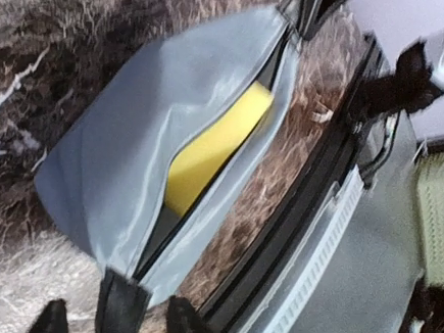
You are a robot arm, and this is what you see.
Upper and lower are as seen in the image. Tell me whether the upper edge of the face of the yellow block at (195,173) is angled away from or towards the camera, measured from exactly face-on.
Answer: Away from the camera.
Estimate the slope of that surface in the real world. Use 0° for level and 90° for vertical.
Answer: 32 degrees.
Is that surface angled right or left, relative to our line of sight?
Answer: Right.
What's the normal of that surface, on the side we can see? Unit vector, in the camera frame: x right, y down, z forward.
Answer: [0.29, -0.48, -0.83]
